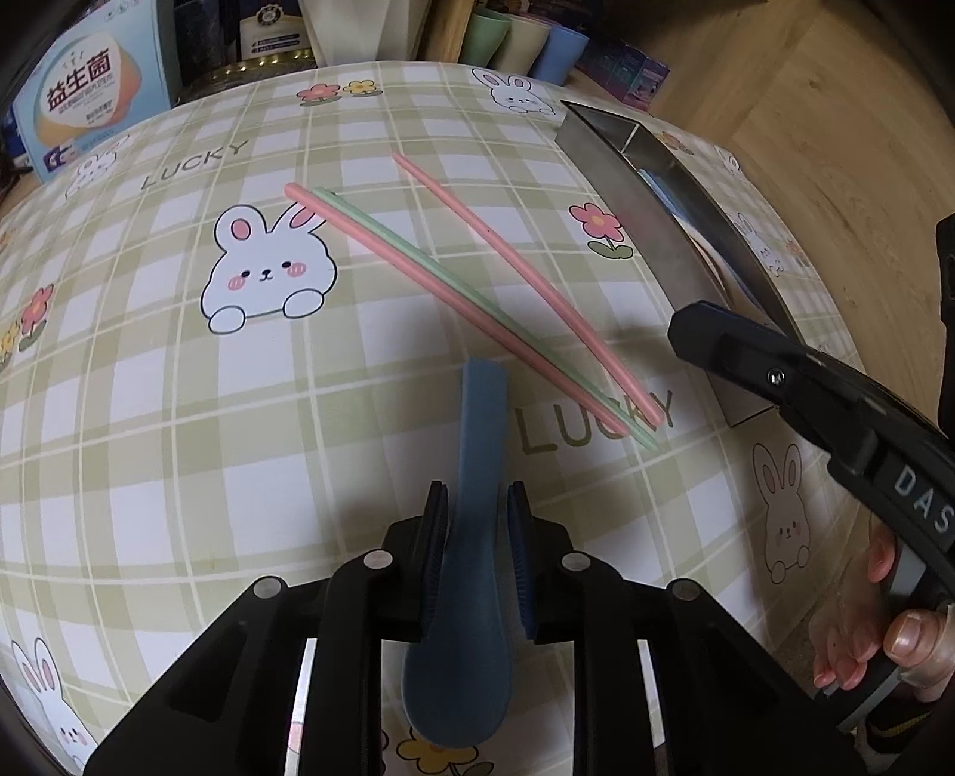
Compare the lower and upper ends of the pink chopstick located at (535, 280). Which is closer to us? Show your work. Ends: lower (661, 424); upper (393, 153)
Axis, upper to lower (right, down, forward): x=0.64, y=0.75, z=-0.16
Result: lower
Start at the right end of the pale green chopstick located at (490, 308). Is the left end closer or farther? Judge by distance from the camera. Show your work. Ends: left (312, 187); right (657, 446)
Axis, right to left (right, down, forward): x=-0.78, y=-0.62, z=0.07
Result: farther
